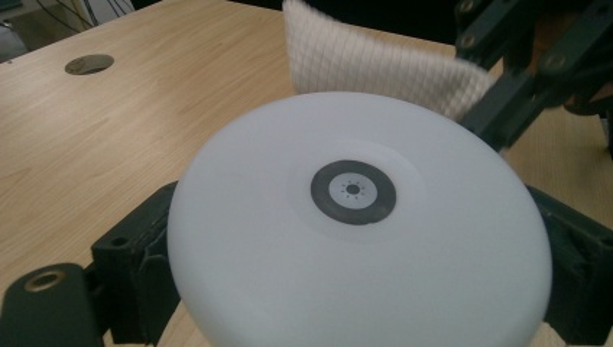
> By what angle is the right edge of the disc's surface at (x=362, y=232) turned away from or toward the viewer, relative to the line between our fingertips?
1° away from the viewer.
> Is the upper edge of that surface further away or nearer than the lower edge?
Further away.
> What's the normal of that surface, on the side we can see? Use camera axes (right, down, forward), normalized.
[0.02, -0.70, -0.71]
